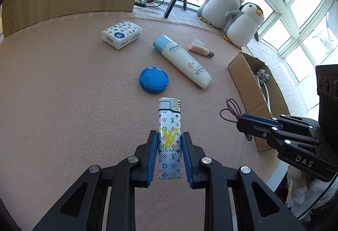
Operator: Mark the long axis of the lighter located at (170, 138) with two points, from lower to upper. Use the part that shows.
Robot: (170, 178) and (169, 97)
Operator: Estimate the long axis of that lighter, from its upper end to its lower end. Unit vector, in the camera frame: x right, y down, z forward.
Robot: x=0.02, y=0.94, z=-0.33
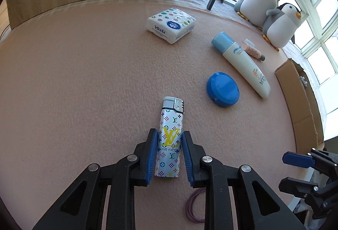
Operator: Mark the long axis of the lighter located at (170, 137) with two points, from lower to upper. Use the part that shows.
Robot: (166, 177) and (173, 97)
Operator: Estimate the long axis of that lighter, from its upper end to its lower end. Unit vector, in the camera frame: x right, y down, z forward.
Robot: x=-0.09, y=0.94, z=-0.34
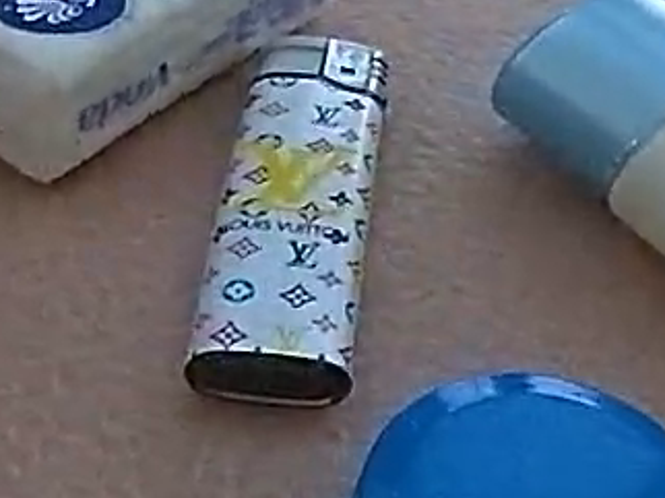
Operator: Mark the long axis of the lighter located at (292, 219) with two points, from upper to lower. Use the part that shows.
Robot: (327, 38) and (264, 403)
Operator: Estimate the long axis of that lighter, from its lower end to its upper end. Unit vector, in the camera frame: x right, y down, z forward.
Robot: x=0.06, y=-0.66, z=0.75
